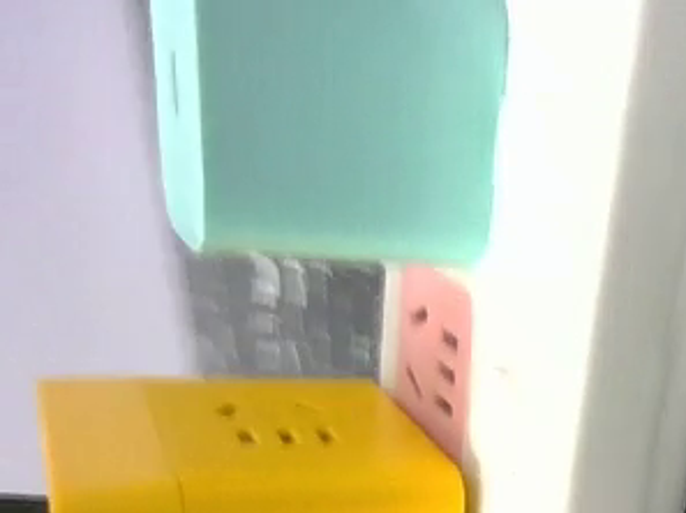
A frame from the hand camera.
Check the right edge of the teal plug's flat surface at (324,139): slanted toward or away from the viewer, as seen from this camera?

Away from the viewer

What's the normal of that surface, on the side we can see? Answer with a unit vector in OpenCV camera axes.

x=0.27, y=0.19, z=-0.94

